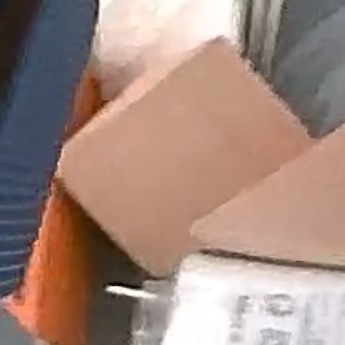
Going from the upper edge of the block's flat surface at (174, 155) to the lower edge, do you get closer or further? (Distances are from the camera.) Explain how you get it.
Normal (right, down, forward): x=-0.06, y=-0.18, z=-0.98
Result: Closer.
